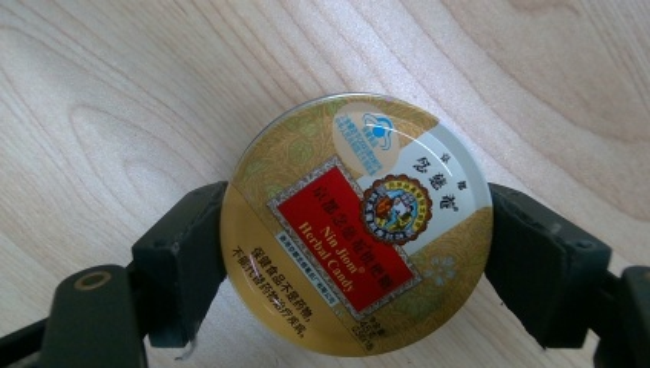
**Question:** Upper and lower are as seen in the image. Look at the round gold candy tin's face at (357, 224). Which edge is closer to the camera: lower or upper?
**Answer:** the upper edge

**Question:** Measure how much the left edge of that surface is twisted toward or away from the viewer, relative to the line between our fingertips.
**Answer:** toward the viewer by 1 degree

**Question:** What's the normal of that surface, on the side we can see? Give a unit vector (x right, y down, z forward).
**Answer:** x=0.03, y=0.18, z=-0.98

